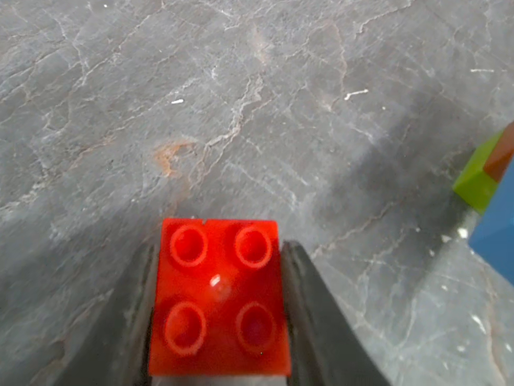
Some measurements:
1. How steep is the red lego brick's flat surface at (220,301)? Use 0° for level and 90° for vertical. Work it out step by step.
Normal (right, down, forward): (0.11, -0.34, -0.93)
Up: (0.21, -0.35, -0.91)
Result: 5°.
